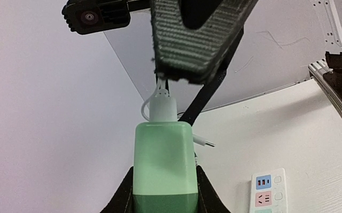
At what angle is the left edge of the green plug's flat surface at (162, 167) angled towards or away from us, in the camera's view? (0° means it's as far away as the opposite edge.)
Away by 3°
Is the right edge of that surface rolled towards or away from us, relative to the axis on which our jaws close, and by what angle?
Towards by 2°
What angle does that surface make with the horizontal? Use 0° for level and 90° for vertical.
44°
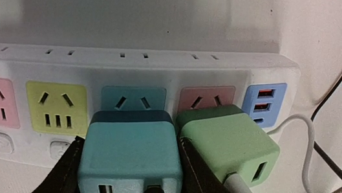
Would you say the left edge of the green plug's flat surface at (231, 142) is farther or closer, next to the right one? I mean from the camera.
Closer
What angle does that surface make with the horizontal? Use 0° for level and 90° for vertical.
87°
